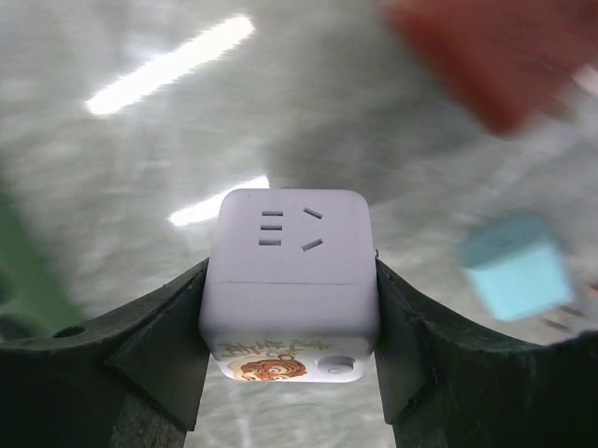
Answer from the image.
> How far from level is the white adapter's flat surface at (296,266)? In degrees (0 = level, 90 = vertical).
72 degrees.
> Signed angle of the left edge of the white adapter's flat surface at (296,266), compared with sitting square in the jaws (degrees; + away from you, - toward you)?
-1
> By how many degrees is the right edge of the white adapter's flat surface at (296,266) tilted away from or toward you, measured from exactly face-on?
Toward by 1 degree.
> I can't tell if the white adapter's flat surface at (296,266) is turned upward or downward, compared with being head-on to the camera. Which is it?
Up.
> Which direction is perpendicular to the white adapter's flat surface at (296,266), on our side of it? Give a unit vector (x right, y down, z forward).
(-0.01, -0.63, -0.78)
